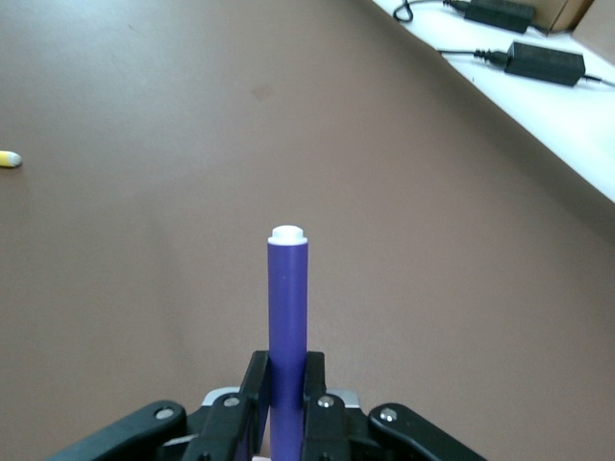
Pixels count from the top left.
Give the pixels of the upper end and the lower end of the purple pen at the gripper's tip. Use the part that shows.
287,226 and 287,460
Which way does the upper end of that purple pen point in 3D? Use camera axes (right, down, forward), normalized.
(0.01, -0.99, -0.12)
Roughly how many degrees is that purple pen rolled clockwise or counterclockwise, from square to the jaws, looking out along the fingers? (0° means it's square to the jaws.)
2° clockwise
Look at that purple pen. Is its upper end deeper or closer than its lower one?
closer
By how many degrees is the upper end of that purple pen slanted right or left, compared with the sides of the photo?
0°
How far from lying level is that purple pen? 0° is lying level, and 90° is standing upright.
39°
